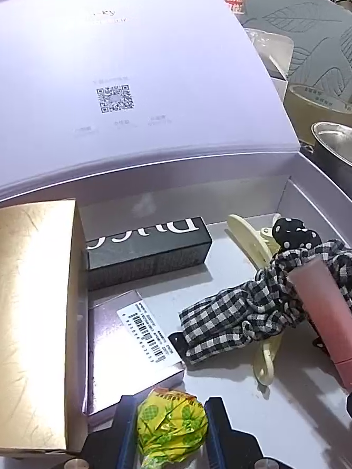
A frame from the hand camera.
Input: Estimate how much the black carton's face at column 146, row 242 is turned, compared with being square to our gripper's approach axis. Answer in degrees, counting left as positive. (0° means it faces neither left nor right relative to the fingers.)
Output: -5
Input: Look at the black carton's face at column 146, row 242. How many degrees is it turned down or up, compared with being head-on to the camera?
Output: 33 deg up
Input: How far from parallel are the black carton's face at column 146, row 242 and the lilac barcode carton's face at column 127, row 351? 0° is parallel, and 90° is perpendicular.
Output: 10 deg
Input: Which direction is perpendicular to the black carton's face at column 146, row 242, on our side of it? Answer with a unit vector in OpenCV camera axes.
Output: x=0.12, y=-0.56, z=-0.82
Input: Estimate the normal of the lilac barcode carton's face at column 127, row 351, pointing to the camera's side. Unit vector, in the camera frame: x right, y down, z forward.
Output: x=0.06, y=-0.70, z=-0.71
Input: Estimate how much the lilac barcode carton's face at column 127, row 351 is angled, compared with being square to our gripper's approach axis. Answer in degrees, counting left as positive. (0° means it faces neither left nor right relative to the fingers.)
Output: -2
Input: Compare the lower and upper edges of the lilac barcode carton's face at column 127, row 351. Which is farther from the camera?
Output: The upper edge
